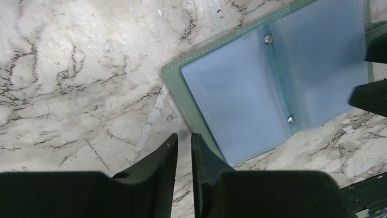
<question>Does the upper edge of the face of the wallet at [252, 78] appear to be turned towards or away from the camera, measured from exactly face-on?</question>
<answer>towards</answer>
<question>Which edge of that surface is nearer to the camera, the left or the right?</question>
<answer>left</answer>
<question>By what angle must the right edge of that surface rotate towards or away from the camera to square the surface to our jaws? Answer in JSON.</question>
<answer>{"turn": "towards", "degrees": 4}</answer>
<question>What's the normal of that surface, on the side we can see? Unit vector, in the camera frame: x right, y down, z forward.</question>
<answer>(0.08, 0.30, -0.95)</answer>
